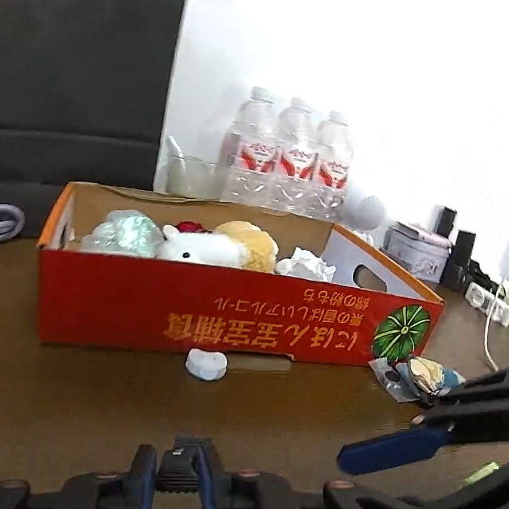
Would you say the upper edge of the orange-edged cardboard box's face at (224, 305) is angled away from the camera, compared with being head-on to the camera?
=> no
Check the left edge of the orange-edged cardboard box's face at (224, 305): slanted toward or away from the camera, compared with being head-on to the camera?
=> toward the camera
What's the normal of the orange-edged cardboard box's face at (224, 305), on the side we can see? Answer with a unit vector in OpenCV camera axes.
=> [0.29, 0.40, -0.87]
